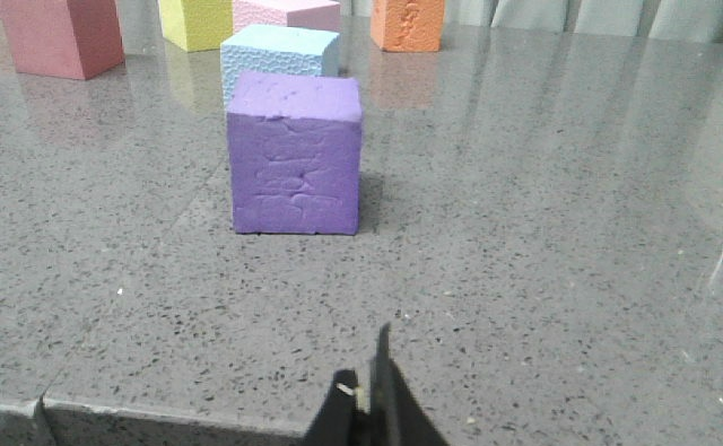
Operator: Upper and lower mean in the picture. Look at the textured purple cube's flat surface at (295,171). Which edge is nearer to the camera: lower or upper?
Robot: The upper edge
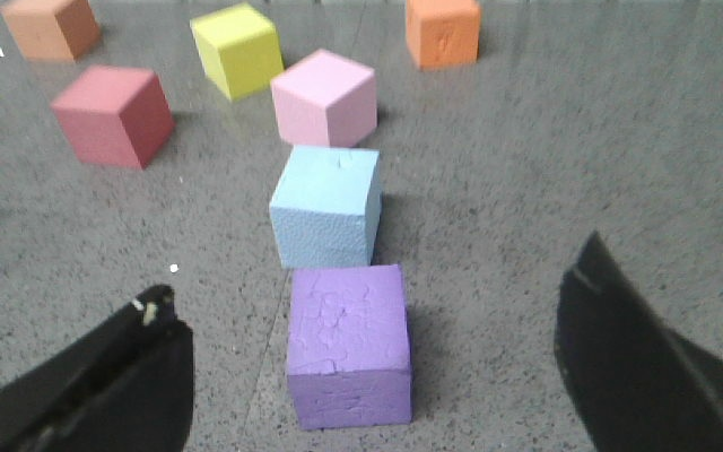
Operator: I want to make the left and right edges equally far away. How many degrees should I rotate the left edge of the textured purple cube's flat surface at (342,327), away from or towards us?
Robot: Turn it towards us by 4 degrees
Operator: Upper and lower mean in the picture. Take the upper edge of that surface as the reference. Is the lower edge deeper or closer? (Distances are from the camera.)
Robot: Closer
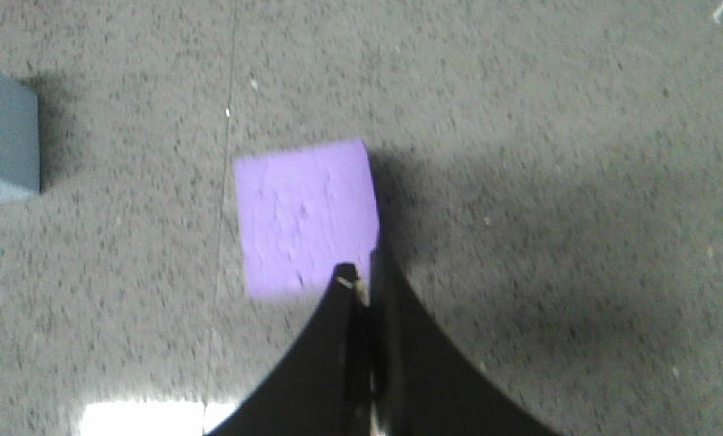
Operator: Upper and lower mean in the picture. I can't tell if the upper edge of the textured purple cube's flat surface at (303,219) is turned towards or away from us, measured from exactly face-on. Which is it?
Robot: Away from us
